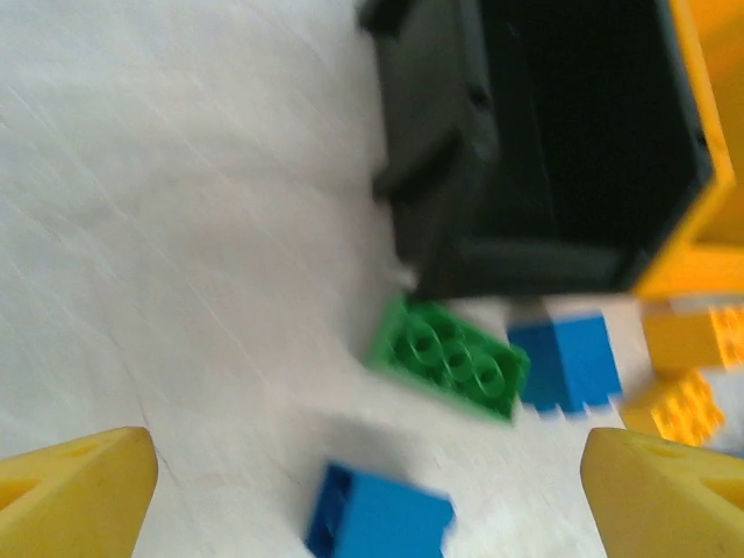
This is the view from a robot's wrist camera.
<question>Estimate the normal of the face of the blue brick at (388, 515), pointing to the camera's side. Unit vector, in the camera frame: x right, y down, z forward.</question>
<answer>[0.41, -0.24, -0.88]</answer>
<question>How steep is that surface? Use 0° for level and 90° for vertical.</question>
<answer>2°</answer>
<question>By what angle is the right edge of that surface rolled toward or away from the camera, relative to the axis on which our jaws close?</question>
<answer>away by 23°</answer>
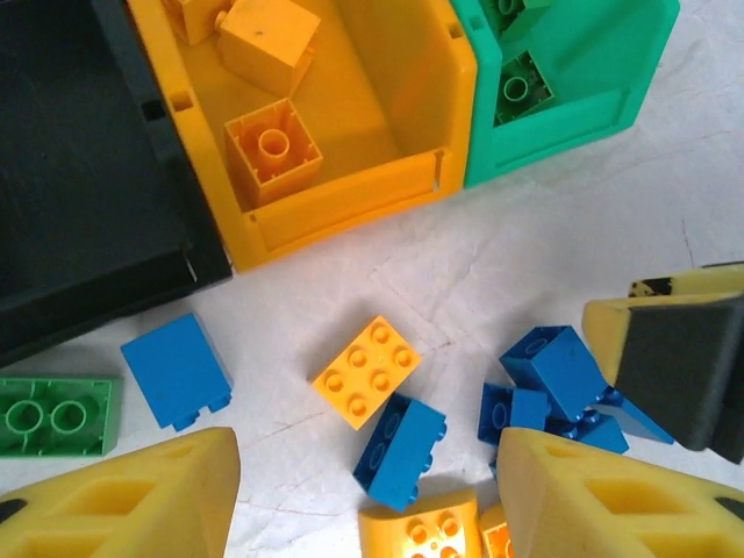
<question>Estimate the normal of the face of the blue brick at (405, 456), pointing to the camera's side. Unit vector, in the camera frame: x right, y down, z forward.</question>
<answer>[0.25, -0.13, -0.96]</answer>
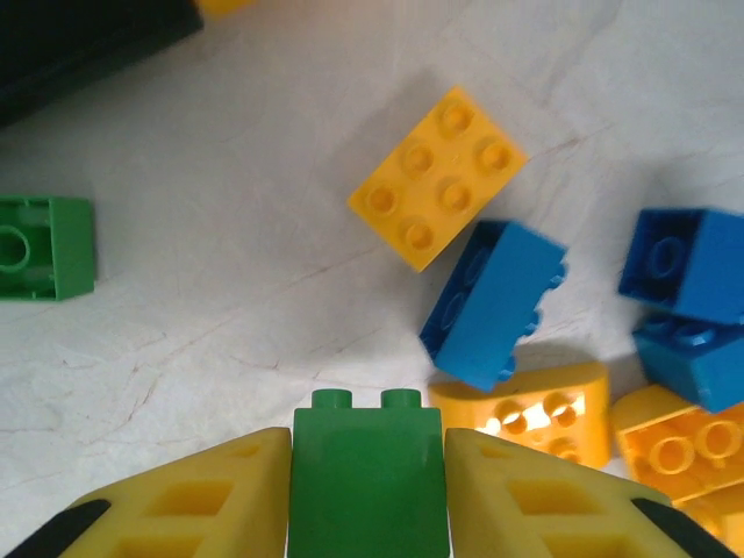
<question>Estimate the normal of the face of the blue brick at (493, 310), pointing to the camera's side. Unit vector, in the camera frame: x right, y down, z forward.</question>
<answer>[0.03, 0.13, -0.99]</answer>
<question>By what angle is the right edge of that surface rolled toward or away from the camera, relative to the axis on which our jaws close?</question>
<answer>away by 1°</answer>
